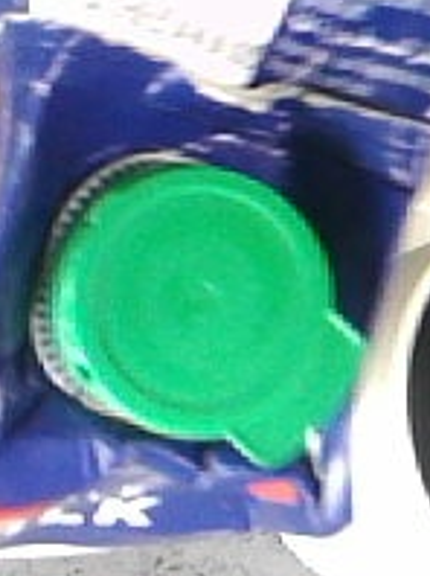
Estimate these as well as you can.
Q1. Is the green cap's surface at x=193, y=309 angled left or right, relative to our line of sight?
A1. Right.

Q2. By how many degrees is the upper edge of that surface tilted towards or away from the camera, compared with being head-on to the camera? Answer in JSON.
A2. {"direction": "away", "degrees": 2}

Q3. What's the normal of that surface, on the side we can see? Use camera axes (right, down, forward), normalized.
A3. (0.26, -0.04, -0.96)

